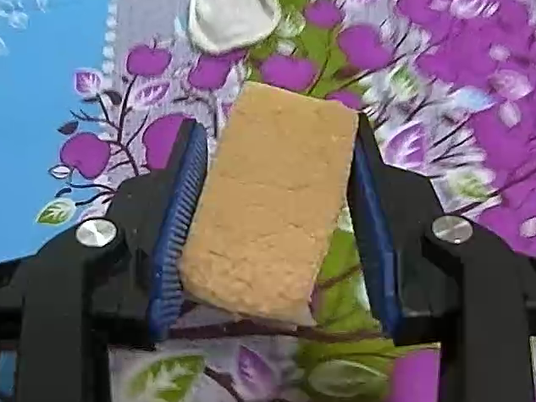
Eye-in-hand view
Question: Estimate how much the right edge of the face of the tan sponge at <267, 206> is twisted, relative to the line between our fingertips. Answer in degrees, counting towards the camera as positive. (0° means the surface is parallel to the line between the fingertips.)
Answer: -2

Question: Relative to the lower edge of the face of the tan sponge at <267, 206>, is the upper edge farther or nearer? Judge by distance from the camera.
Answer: farther

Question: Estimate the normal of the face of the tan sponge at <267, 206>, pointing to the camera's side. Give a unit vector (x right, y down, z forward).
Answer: (0.03, -0.38, -0.92)

